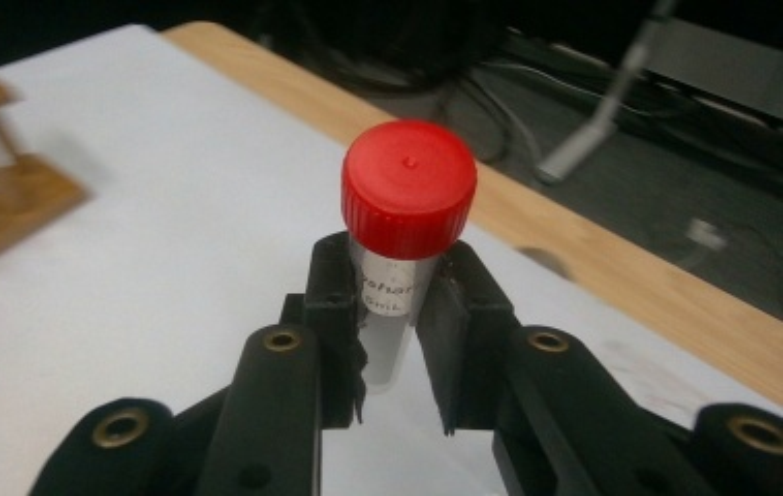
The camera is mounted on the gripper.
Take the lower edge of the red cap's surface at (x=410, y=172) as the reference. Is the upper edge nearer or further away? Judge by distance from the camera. further away
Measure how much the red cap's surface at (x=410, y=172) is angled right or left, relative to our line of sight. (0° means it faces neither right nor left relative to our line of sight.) right by 6°
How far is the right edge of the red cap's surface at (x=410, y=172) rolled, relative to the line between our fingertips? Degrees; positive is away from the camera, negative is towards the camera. -3
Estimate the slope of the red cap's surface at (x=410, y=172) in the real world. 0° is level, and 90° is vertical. 10°
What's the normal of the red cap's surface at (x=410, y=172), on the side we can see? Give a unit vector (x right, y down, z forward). x=0.05, y=-0.53, z=-0.85
